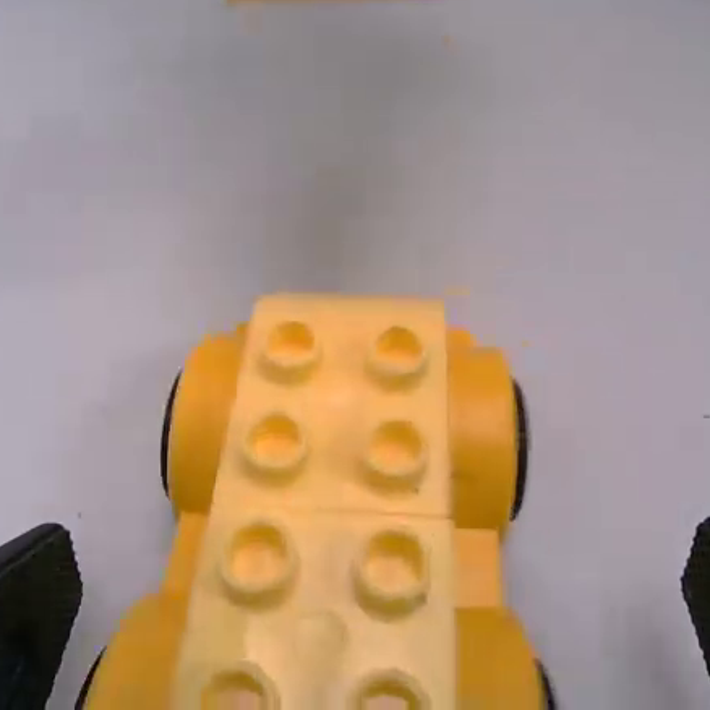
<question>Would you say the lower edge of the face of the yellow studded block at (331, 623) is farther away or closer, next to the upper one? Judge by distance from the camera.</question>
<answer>Closer.</answer>
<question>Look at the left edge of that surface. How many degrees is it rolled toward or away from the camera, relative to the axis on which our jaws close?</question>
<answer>0 deg.</answer>
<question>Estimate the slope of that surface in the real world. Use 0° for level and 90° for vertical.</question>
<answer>2 deg.</answer>
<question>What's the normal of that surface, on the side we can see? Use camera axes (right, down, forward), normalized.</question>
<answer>x=-0.03, y=-0.61, z=-0.79</answer>
